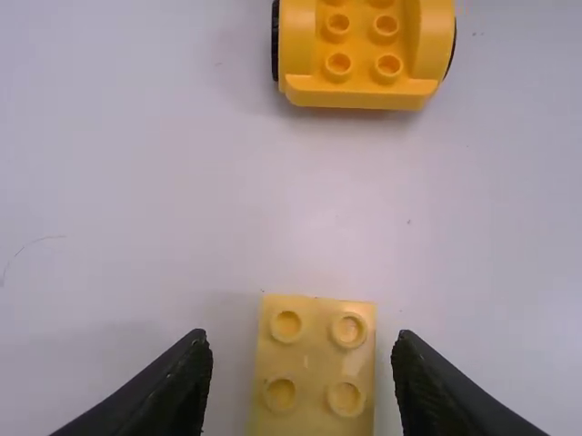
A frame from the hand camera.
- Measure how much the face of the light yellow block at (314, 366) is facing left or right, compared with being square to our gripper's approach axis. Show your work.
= Normal (right, down, forward): [0.00, -0.26, -0.97]
Fingers: [0.02, -0.43, 0.90]
Result: Right by 2 deg.
